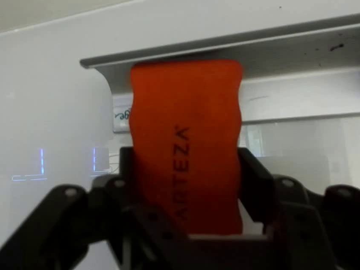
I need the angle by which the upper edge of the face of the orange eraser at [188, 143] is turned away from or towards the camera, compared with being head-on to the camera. towards the camera by 2°
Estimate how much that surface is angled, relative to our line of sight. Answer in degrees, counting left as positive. -2
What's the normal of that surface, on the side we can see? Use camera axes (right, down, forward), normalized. (0.01, 0.00, -1.00)
